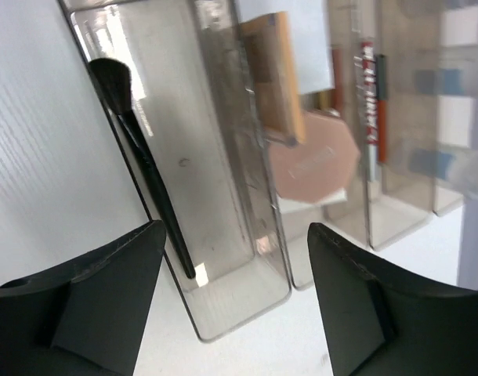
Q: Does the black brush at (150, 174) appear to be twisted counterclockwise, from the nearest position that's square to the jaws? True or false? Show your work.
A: Ends: upper (102, 57); lower (193, 277)
Axis, lower to upper (right, down, forward): (-0.25, -0.88, -0.41)
Fingers: (0.02, -0.76, 0.65)
Result: True.
